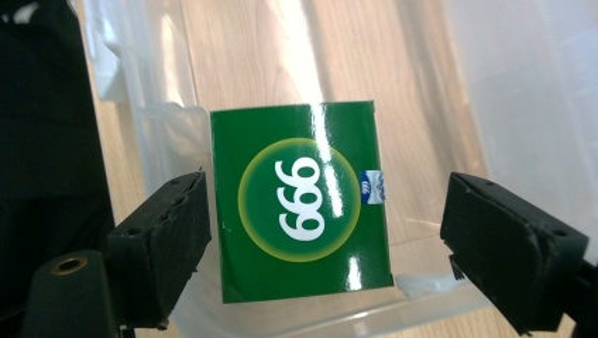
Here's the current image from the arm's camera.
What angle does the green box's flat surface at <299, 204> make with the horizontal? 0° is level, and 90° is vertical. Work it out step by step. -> Normal (right, down, forward): [0.04, -0.08, -1.00]
Up: [0.09, -0.10, -0.99]
Result: 3 deg
